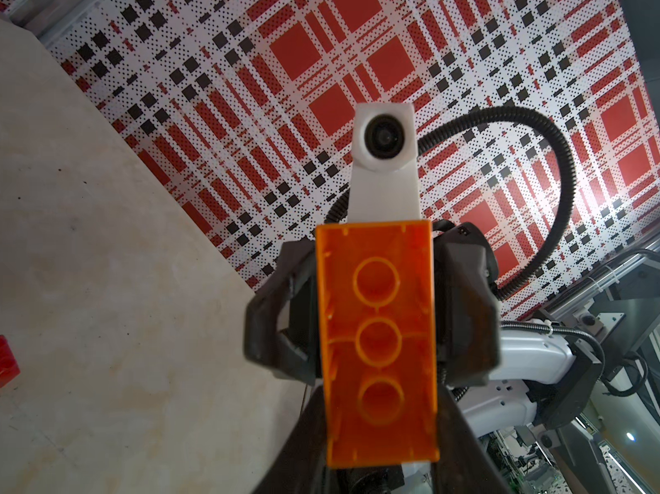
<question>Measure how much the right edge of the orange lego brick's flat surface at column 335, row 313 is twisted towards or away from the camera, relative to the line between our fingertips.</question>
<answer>Away from the camera by 2 degrees</answer>
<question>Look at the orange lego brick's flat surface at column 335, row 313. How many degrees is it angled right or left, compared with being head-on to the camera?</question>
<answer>Left by 7 degrees</answer>
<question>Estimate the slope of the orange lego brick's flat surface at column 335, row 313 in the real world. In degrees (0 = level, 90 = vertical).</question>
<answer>83 degrees</answer>
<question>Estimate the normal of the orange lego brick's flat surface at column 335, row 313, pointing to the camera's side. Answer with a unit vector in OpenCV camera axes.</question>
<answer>x=-0.13, y=-0.04, z=-0.99</answer>
